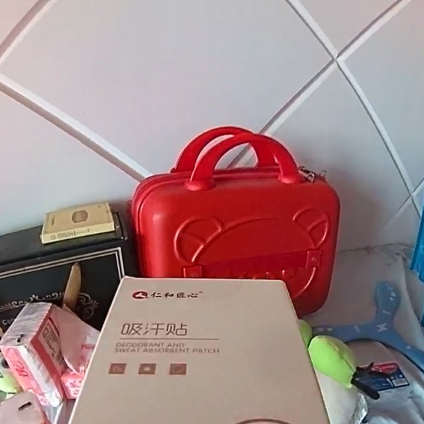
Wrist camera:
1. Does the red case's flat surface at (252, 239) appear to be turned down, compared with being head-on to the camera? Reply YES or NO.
YES
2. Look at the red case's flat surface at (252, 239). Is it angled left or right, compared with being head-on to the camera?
Right.
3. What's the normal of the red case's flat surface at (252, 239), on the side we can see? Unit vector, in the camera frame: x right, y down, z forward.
[0.30, 0.26, -0.92]
